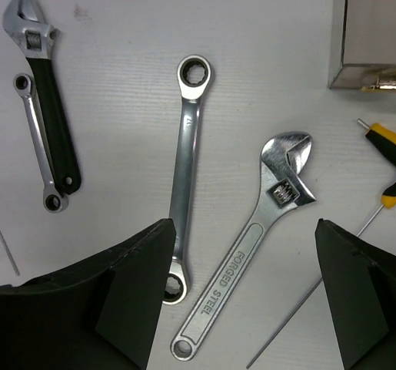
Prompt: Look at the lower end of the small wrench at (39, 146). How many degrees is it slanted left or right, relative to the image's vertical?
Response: right by 14 degrees

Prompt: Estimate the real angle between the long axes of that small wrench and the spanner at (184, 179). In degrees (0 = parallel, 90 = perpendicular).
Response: 19 degrees

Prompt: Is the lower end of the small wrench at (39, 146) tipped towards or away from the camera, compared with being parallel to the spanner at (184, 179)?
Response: towards

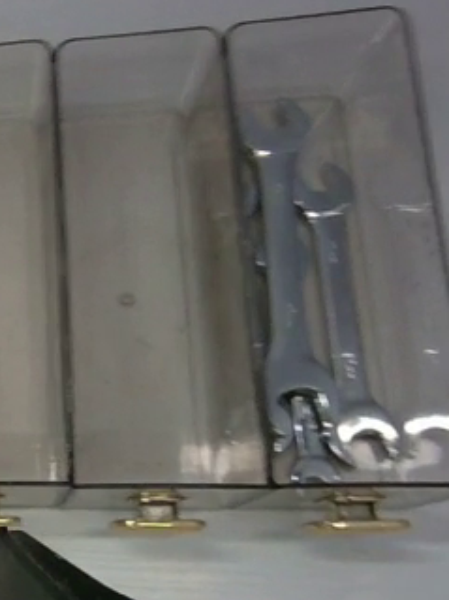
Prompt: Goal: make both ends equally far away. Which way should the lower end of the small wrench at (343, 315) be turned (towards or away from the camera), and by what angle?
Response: turn it away from the camera by 21 degrees

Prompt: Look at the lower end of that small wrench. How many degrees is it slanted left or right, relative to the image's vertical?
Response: right by 9 degrees

